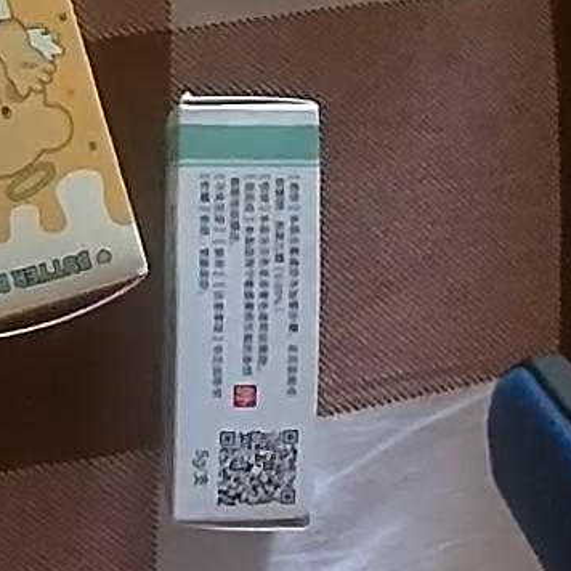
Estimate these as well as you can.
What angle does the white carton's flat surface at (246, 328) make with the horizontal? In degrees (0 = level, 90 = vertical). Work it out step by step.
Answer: Normal (right, down, forward): x=0.18, y=0.03, z=-0.98
Up: x=0.21, y=0.03, z=-0.98
Result: 2 degrees
